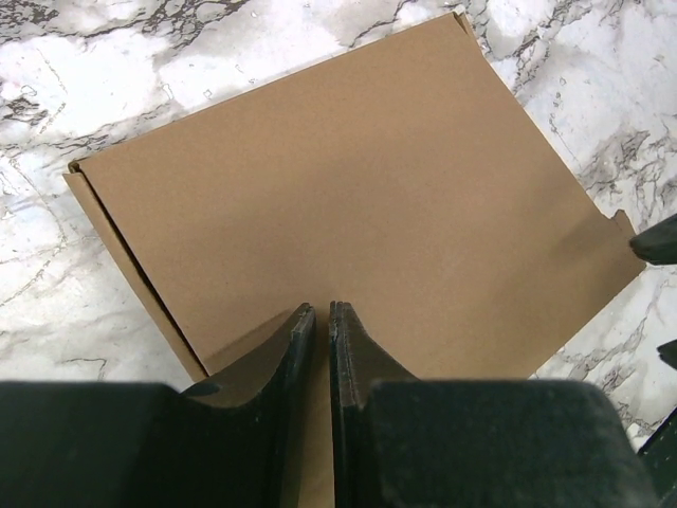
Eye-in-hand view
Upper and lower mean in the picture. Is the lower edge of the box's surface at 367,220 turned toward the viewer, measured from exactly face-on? yes
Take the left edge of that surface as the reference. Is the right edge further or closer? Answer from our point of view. further
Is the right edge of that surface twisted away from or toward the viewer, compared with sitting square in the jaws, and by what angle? 15° away from the viewer
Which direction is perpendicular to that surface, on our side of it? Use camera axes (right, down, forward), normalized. (0.25, -0.28, -0.93)
